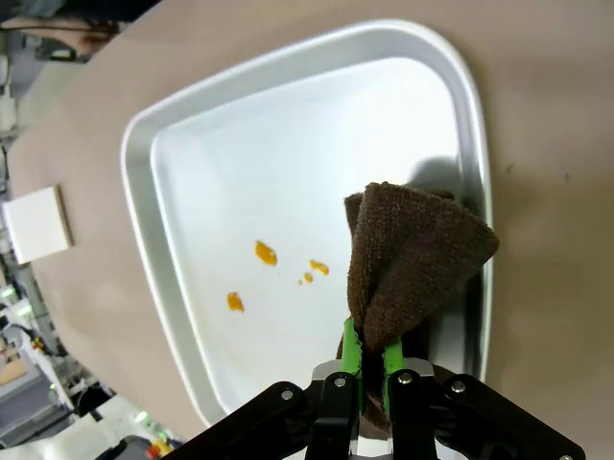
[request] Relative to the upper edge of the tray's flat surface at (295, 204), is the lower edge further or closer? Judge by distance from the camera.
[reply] further
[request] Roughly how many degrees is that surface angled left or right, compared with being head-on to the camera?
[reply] 34° left
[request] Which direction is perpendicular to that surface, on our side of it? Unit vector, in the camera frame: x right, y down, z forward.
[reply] (-0.52, 0.28, -0.80)
